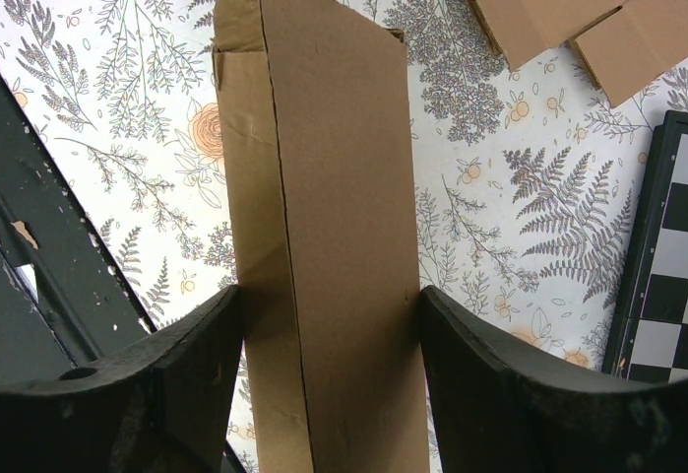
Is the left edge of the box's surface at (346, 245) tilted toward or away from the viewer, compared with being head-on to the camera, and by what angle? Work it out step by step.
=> Normal (right, down, forward): (0.70, -0.01, -0.71)
Result: Toward by 45 deg
